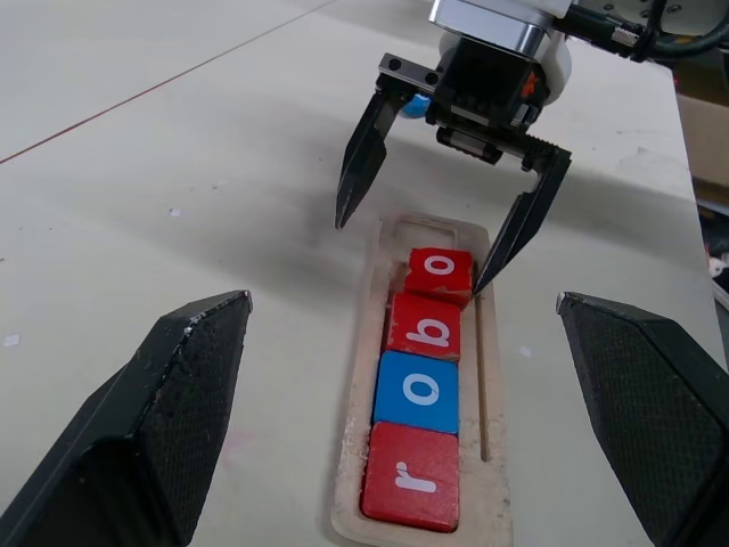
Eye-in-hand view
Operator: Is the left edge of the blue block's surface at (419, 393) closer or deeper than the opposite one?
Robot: Closer.
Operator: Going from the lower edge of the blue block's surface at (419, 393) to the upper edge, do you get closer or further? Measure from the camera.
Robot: Further.
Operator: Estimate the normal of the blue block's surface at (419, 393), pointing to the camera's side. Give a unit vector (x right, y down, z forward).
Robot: x=0.15, y=-0.69, z=-0.70
